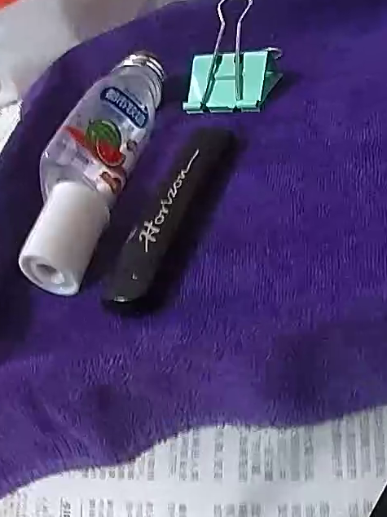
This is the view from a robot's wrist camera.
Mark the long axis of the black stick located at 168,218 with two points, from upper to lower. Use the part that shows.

224,127 and 122,314

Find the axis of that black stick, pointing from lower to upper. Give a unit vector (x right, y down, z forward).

x=0.39, y=-0.80, z=0.45

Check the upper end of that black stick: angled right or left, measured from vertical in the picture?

right

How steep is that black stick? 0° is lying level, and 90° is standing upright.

1 deg

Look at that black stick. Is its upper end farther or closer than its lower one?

farther

